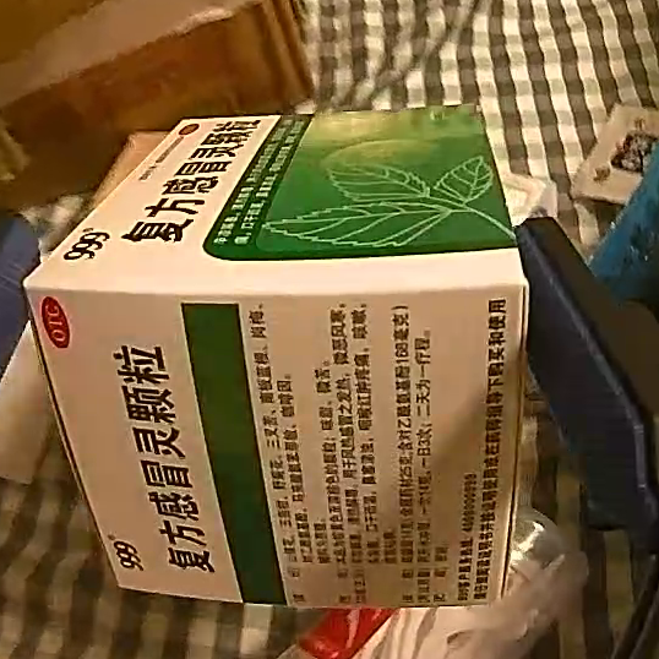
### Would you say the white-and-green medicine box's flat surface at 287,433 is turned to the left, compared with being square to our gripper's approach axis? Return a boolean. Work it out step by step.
Normal (right, down, forward): x=-0.10, y=0.46, z=-0.88
Fingers: x=-0.07, y=-0.62, z=0.78
Result: True

